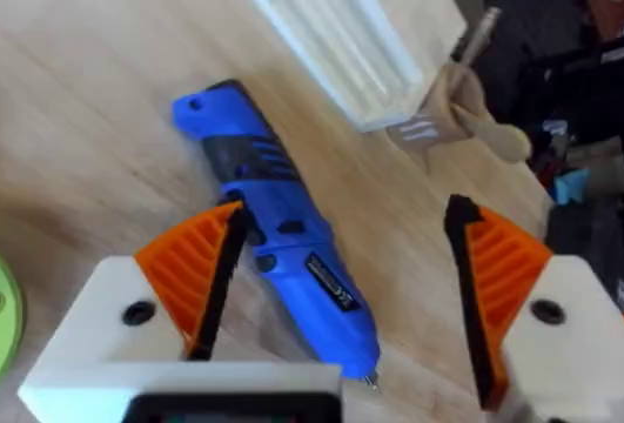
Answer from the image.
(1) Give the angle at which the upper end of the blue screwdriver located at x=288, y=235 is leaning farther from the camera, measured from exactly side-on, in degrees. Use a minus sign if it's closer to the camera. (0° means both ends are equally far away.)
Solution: -11
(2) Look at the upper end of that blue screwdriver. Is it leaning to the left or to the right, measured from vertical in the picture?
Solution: to the left
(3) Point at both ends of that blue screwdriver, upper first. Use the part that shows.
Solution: x=208, y=84 and x=369, y=388
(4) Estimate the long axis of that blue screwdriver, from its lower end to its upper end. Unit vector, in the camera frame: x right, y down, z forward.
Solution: (-0.45, -0.88, -0.15)
